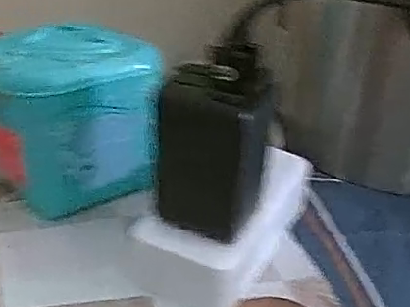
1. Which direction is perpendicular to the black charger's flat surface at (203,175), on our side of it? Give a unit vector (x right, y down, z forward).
[-0.34, 0.46, -0.82]
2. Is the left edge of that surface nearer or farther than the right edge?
Farther.
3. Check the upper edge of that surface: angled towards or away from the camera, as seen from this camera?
Towards.
